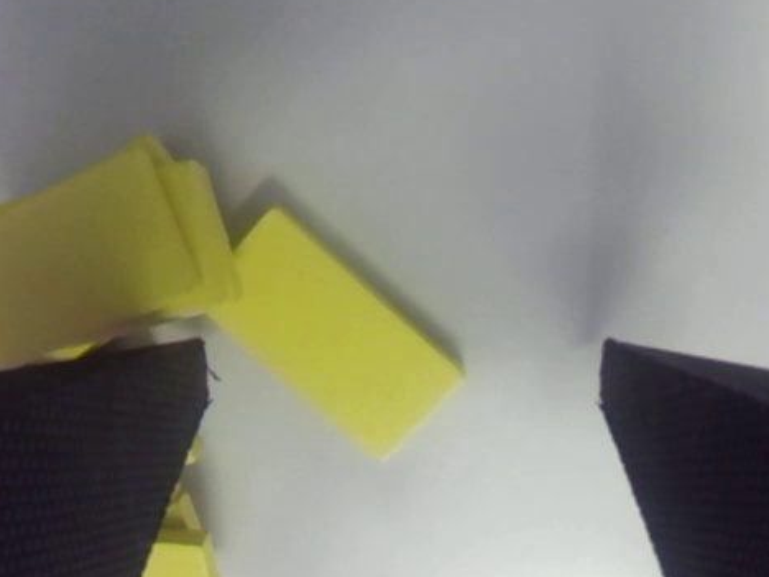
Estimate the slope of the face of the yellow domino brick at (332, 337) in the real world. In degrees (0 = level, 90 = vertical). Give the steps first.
Normal (right, down, forward): x=-0.03, y=0.18, z=-0.98
Up: x=-0.04, y=0.17, z=-0.98
Result: 1°

